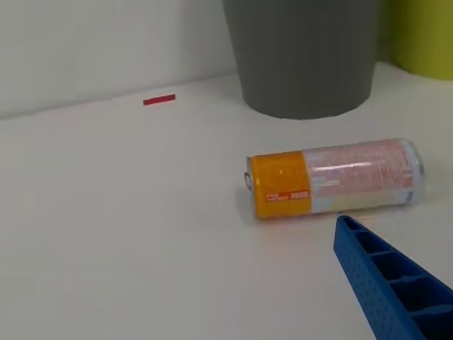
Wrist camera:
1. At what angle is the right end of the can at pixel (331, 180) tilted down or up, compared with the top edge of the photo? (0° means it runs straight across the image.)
Up by 7 deg
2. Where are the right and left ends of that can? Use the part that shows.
(424, 168) and (246, 191)
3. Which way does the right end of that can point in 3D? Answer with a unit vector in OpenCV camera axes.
x=0.99, y=-0.14, z=-0.01
